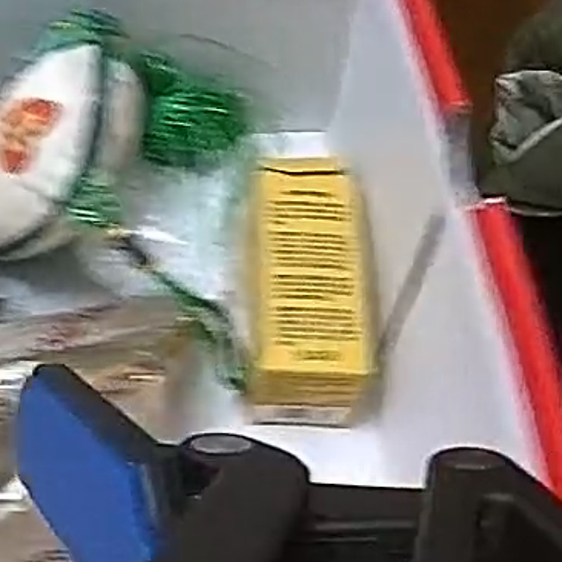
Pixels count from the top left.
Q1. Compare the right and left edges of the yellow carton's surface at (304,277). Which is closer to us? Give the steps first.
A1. Normal (right, down, forward): x=0.14, y=-0.57, z=-0.81
Result: Left.

